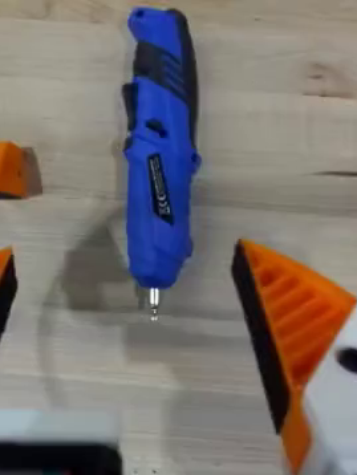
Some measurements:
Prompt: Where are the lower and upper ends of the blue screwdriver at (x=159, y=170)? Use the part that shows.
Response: (x=155, y=320) and (x=164, y=7)

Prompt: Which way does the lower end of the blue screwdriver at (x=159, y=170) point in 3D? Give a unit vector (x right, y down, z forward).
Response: x=-0.03, y=1.00, z=-0.03

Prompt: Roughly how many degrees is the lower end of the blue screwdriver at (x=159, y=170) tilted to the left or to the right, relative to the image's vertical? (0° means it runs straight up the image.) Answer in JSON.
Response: {"direction": "left", "degrees": 2}

